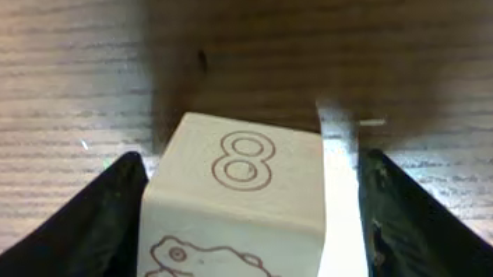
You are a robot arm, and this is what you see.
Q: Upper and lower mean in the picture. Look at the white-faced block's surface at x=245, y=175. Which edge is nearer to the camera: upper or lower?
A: Lower
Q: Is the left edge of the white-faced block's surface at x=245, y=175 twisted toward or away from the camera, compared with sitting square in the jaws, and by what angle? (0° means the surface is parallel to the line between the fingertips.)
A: 7 deg toward
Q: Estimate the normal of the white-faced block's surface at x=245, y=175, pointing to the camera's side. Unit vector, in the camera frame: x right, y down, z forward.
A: (0.13, -0.78, -0.61)
